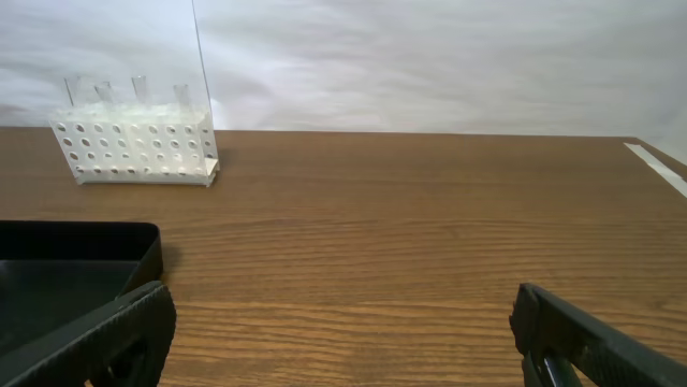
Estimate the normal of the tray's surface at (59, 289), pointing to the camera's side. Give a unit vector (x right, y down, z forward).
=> [0.04, -0.83, -0.55]
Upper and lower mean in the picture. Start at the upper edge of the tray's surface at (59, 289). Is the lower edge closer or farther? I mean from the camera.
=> closer
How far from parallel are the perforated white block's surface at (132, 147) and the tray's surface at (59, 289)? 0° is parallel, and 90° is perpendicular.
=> 88°
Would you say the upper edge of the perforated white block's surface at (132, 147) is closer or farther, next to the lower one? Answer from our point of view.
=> closer
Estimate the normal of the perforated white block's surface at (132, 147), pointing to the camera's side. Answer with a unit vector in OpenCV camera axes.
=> [0.00, 0.52, -0.85]
